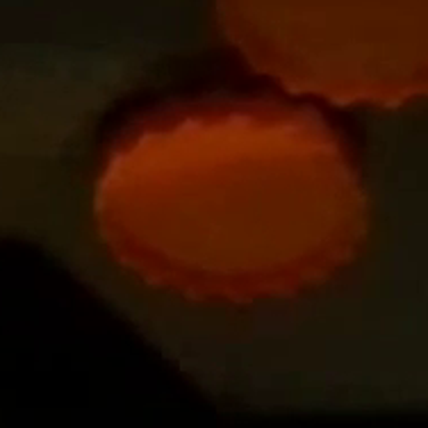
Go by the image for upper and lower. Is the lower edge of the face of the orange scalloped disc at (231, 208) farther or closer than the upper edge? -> farther
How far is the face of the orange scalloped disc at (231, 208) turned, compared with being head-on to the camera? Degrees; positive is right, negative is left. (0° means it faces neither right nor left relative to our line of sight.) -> -1
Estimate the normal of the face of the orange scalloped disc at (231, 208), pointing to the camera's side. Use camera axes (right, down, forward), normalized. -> [-0.02, 0.73, -0.68]
